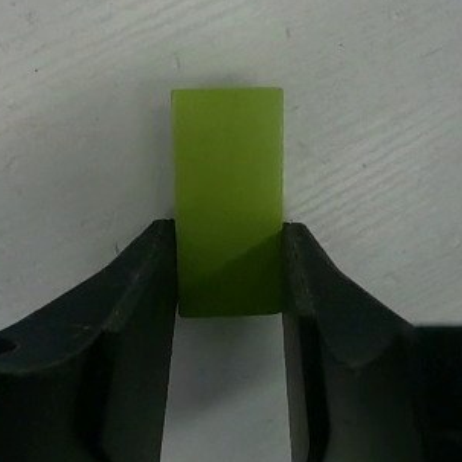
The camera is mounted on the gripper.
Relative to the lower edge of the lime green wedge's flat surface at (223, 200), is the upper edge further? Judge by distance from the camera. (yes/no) No.
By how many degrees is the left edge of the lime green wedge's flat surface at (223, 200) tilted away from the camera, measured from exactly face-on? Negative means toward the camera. -3
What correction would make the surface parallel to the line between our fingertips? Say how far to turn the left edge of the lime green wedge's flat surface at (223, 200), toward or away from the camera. Turn it away from the camera by 5°.
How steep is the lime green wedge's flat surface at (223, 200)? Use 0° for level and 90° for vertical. 3°.
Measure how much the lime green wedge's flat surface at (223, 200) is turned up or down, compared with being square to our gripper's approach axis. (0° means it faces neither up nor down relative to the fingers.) Up by 41°.
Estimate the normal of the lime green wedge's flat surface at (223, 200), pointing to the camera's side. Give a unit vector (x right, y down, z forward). [0.06, 0.23, -0.97]
